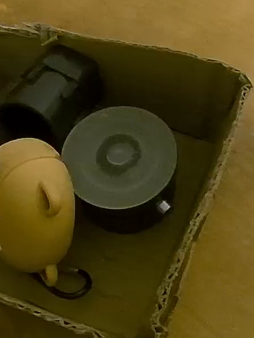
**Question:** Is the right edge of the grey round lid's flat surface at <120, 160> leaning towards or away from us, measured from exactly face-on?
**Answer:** towards us

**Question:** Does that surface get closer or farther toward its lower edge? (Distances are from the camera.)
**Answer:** closer

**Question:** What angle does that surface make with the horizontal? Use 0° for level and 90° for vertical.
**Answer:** 2°

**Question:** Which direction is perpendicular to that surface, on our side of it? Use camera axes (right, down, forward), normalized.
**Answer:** (-0.11, -0.43, -0.90)

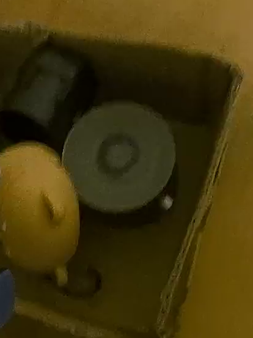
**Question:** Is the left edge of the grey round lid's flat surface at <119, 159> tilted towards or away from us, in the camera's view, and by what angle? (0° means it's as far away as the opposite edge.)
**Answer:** 11° away from us

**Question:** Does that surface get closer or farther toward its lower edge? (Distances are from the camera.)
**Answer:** closer

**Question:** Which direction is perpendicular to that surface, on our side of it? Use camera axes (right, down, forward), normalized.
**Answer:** (-0.17, -0.33, -0.93)

